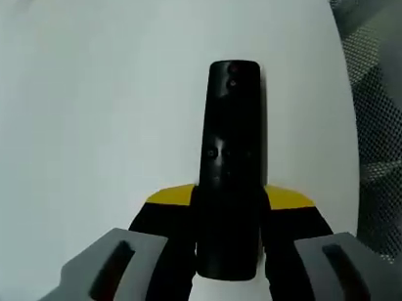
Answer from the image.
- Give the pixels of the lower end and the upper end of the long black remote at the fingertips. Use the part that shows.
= x=226, y=280 and x=233, y=61
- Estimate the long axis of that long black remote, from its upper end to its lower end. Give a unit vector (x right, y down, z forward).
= (-0.08, 0.99, -0.14)
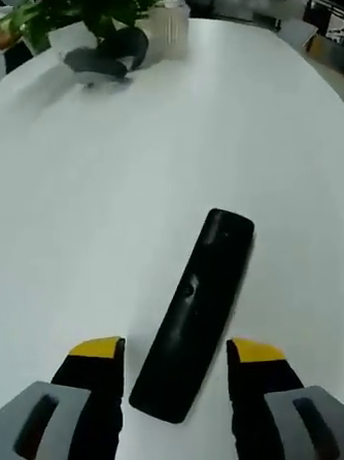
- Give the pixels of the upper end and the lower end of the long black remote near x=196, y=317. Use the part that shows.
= x=230, y=212 and x=155, y=417
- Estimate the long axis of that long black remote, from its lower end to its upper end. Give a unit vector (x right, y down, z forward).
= (0.37, -0.83, 0.41)
